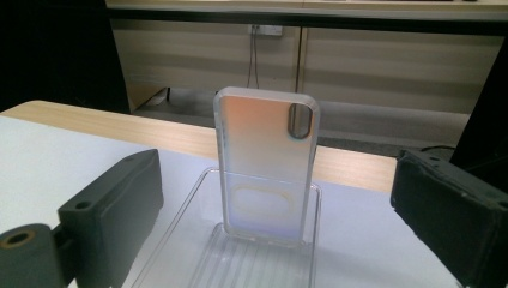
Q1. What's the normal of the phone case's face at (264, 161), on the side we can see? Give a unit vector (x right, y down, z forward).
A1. (-0.21, 0.55, -0.81)

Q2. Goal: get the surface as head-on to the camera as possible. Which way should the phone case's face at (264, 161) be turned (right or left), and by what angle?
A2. turn it right by 13 deg

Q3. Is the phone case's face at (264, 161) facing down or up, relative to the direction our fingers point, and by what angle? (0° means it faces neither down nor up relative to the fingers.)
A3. down by 16 deg

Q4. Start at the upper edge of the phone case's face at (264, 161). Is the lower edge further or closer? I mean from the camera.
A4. further

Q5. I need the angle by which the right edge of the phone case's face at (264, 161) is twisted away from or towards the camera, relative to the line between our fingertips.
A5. towards by 12 deg

